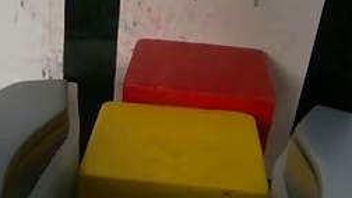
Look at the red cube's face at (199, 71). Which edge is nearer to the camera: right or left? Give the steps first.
Normal (right, down, forward): (0.12, -0.90, -0.41)
Result: the left edge
